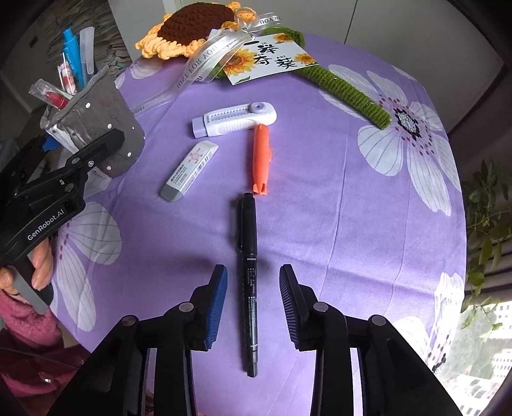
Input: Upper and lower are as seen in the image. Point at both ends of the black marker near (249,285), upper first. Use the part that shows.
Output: (247,192) and (252,377)
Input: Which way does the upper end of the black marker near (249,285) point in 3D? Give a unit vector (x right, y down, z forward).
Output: [-0.03, -0.96, 0.29]
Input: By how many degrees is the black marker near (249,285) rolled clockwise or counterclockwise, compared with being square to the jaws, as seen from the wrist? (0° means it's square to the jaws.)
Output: counterclockwise by 2 deg
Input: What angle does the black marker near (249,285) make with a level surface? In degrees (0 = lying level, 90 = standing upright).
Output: 2 deg
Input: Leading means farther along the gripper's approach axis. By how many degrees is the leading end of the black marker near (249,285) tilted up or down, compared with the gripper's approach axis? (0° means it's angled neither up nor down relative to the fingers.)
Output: up by 61 deg
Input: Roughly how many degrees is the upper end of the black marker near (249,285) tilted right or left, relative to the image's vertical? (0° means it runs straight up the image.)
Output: left by 2 deg
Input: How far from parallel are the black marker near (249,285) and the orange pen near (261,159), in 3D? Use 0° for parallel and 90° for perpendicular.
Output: 5 deg
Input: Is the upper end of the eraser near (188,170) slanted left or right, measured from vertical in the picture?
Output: right
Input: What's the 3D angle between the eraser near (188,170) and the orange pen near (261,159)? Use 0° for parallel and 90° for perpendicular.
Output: 27 deg
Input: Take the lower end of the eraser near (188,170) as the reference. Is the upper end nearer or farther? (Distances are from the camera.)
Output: farther
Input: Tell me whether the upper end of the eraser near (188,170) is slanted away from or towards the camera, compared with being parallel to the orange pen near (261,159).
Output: towards
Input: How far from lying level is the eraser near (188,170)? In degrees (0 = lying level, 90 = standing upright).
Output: 0 deg
